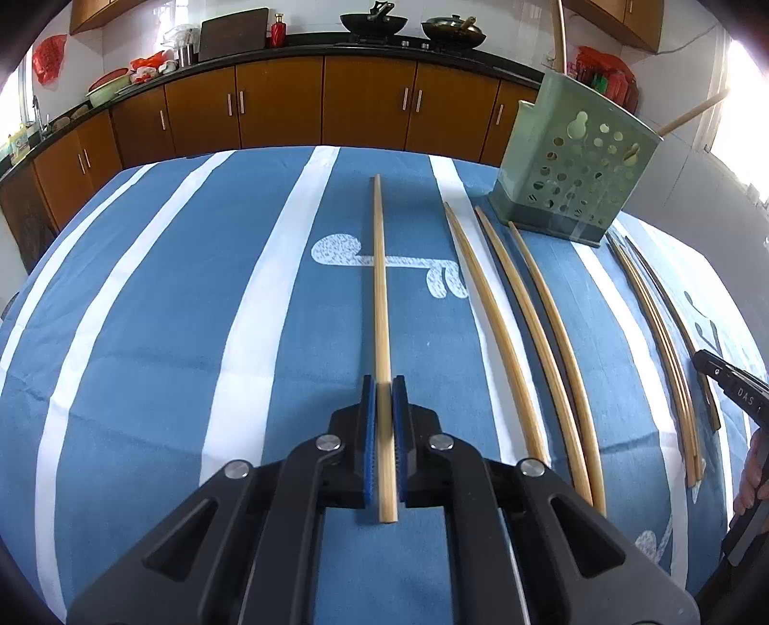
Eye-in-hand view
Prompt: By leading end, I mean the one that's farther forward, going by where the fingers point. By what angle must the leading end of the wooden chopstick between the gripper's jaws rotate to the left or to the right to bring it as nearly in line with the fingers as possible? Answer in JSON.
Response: {"turn": "right", "degrees": 2}

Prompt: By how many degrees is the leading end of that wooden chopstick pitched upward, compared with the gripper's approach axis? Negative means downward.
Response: 35

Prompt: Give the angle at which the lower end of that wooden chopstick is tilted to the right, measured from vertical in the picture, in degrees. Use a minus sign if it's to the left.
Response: 2

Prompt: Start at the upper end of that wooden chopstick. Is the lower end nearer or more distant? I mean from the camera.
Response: nearer

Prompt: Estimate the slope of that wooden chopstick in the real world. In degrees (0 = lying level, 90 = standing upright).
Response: 1 degree

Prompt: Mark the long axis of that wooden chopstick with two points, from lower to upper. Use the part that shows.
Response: [388, 522] and [376, 174]

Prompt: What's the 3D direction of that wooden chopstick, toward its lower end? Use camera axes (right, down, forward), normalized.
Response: (0.03, 0.77, -0.64)

